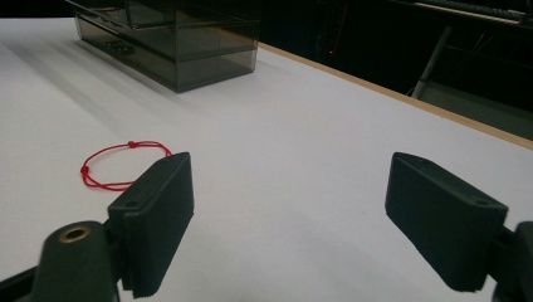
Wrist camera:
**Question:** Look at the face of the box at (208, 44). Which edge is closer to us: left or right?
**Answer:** left

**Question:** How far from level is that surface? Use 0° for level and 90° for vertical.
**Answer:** 90°

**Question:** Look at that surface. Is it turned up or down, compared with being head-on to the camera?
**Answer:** down

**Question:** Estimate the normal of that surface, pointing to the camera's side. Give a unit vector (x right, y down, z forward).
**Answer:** [0.77, 0.45, -0.44]

